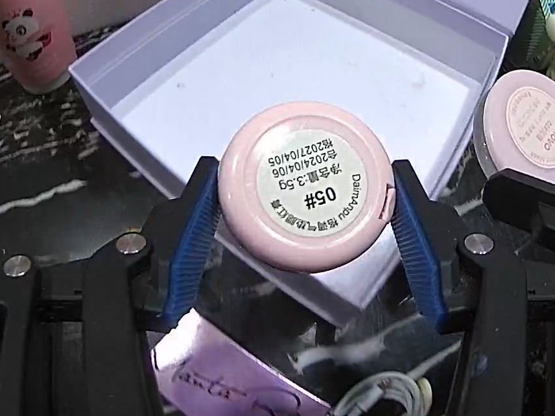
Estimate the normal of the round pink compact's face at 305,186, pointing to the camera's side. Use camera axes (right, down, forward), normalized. (0.10, -0.17, -0.98)
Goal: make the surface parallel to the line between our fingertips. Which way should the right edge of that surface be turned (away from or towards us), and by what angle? turn it towards us by 8°
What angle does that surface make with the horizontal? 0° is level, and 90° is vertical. 13°
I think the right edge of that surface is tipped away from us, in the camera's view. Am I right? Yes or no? yes
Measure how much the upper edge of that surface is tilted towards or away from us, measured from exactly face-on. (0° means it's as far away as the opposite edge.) away by 13°
